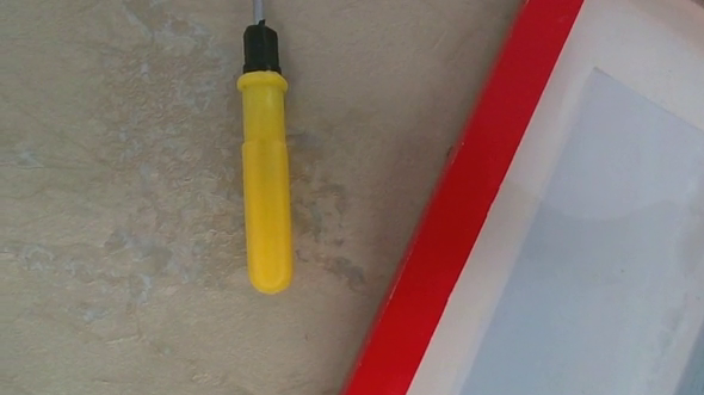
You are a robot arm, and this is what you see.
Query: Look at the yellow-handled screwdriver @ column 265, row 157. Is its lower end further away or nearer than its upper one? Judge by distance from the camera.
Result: nearer
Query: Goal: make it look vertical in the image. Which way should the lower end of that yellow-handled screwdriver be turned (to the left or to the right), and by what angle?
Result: turn it left by 2°
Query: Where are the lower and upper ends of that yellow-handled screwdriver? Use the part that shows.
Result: column 270, row 293 and column 260, row 0
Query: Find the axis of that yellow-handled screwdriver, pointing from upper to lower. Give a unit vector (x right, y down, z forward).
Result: x=0.03, y=0.98, z=-0.21
